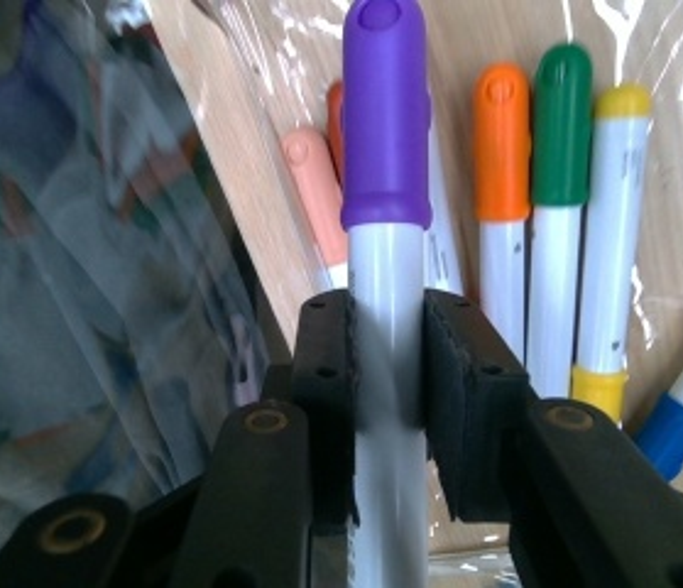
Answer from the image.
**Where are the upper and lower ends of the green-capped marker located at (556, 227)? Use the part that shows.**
(566, 44) and (545, 396)

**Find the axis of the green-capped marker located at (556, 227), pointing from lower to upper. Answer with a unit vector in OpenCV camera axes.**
x=-0.05, y=-0.96, z=-0.28

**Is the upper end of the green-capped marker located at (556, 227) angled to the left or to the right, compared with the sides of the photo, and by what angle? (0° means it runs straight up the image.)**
3° right

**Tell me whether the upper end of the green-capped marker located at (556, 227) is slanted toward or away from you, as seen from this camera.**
toward

